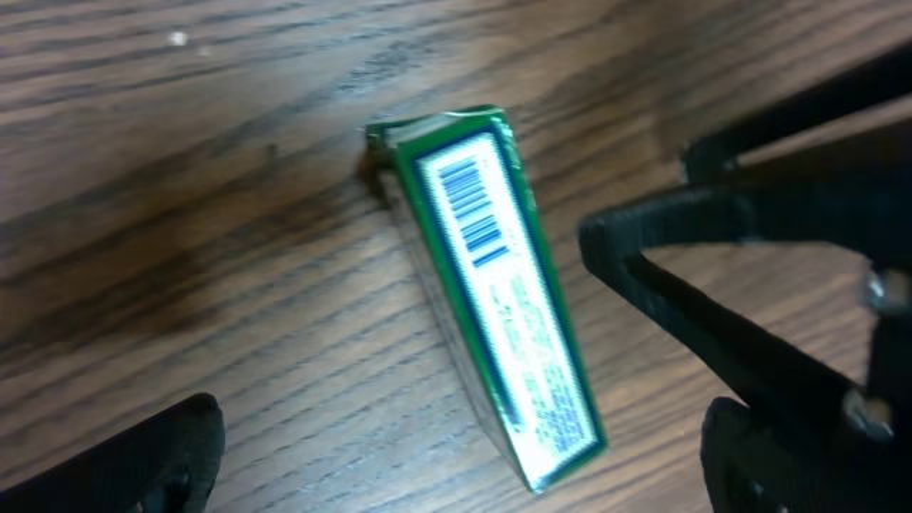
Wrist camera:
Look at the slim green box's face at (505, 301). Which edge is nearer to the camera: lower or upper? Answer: The upper edge
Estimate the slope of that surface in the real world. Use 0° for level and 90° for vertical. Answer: 3°
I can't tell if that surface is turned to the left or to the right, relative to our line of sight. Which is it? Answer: To the right
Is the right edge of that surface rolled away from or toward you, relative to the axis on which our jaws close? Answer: Away from me
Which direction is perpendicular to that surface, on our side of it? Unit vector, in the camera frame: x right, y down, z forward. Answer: x=0.29, y=0.16, z=-0.94
